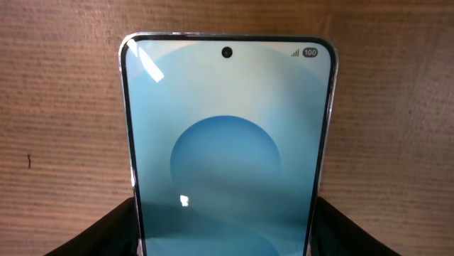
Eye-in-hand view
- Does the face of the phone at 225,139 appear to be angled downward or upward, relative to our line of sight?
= downward
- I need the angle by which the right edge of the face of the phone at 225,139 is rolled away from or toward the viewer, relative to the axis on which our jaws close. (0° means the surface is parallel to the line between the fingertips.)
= 0 degrees
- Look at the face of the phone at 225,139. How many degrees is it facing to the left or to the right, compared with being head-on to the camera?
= 0 degrees
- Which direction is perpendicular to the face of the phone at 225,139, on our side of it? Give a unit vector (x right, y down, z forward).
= (0.00, 0.29, -0.96)
